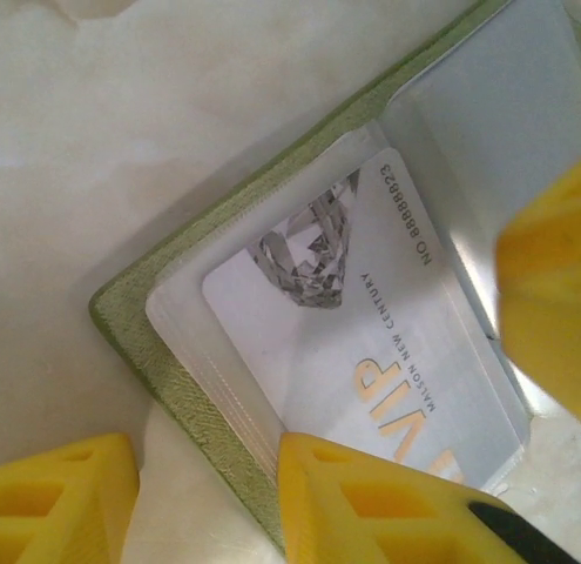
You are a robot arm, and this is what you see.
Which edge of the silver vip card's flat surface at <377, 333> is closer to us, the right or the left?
Left
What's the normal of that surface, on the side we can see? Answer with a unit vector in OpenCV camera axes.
x=0.51, y=0.01, z=-0.86
